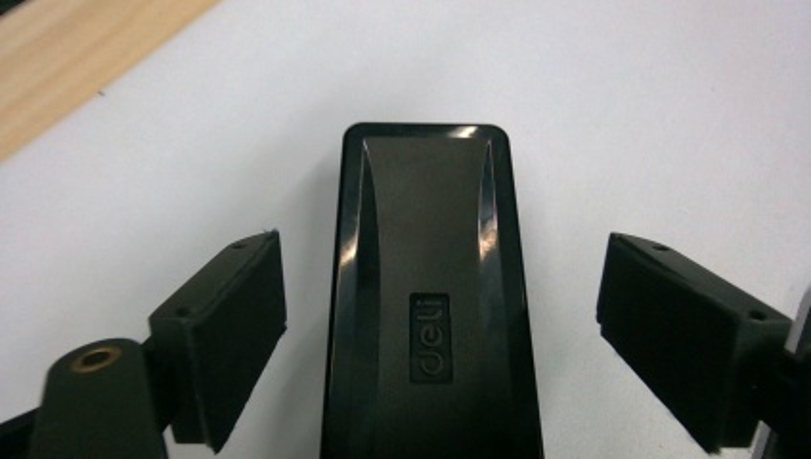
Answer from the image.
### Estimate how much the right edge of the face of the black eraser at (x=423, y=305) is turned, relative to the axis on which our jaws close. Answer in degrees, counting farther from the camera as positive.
0

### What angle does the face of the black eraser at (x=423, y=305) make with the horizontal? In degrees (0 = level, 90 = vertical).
1°

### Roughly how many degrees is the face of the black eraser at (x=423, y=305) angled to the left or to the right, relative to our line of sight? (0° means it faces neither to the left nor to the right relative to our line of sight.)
right by 3°

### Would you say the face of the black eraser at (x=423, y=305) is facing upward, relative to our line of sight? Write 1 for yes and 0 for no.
1

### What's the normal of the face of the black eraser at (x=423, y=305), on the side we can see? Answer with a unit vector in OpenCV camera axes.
[0.00, -0.38, -0.92]

